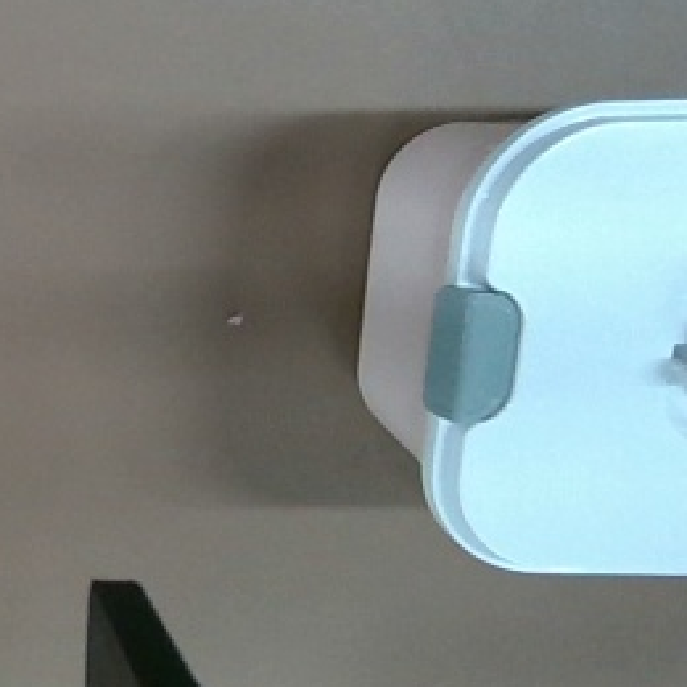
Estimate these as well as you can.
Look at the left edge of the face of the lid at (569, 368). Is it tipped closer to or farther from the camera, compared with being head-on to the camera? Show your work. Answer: Normal (right, down, forward): [0.42, 0.31, -0.85]
Result: closer
